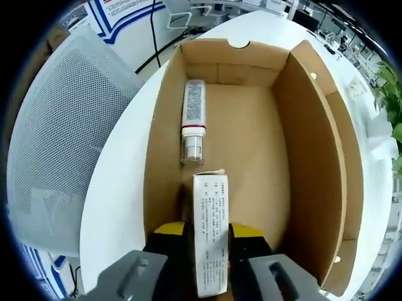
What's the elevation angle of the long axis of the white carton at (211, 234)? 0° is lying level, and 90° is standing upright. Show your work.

Ends: upper (209, 170); lower (212, 297)
Axis, lower to upper (right, down, forward): [0.00, -0.94, 0.35]
Up: [-0.08, -0.30, -0.95]
Result: 3°.

